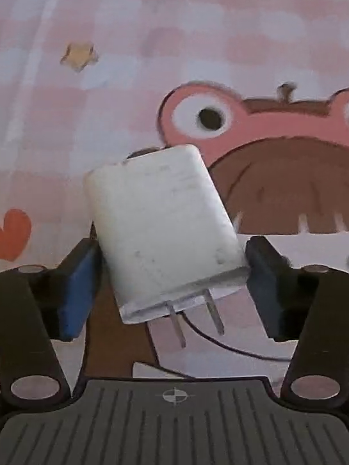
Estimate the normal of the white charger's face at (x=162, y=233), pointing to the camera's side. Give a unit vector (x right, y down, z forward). (-0.07, -0.42, -0.91)
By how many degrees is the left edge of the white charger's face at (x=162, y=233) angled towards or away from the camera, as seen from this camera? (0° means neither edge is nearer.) 6 deg away from the camera
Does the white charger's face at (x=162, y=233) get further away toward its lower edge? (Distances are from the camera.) No
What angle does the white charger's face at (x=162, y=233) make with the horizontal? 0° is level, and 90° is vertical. 7 deg
